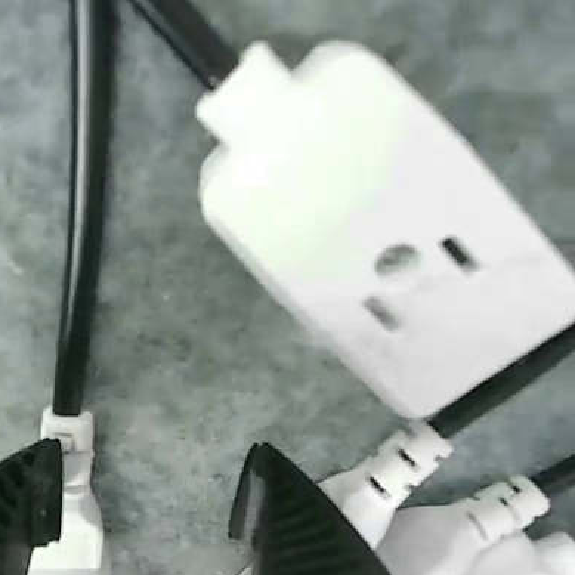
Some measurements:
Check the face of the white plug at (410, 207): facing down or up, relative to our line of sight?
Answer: down
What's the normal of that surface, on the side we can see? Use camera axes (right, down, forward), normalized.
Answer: x=0.18, y=0.38, z=-0.90
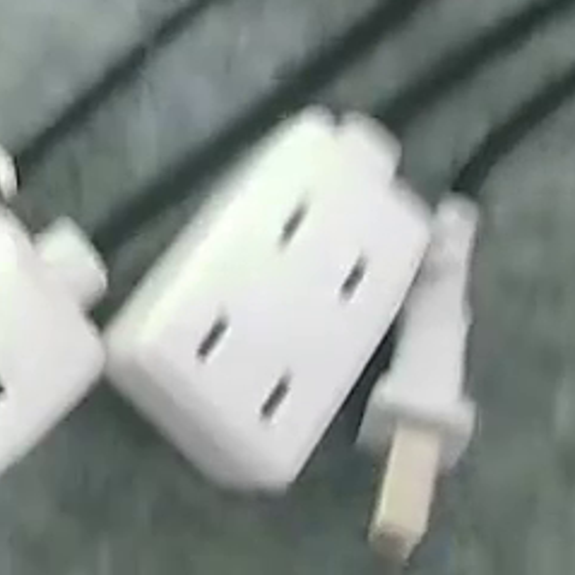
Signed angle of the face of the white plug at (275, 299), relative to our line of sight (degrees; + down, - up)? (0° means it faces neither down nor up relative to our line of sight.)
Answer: -7
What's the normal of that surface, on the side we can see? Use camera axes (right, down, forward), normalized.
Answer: x=0.41, y=-0.13, z=-0.90
